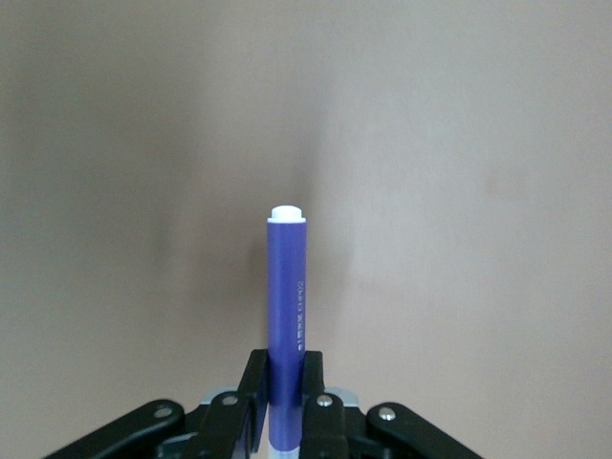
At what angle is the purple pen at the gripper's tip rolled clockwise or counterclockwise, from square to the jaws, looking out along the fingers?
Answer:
2° CW.
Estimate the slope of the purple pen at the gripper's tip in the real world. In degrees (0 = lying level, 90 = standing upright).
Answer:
0°.
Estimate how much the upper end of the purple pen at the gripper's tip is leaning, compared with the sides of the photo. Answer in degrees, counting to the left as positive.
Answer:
0
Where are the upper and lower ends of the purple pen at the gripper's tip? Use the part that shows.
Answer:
(287, 206) and (286, 458)
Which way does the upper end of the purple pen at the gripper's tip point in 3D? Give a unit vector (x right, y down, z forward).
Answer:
x=0.01, y=-1.00, z=-0.06
